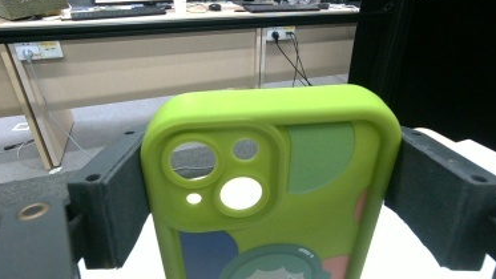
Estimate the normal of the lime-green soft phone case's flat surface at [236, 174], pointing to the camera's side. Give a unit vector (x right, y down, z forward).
(0.11, 0.43, -0.89)

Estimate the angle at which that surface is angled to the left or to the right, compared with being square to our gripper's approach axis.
To the right by 5 deg.

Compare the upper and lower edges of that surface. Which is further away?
The lower edge.

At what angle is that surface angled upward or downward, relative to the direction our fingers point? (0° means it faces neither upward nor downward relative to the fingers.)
Downward by 4 deg.

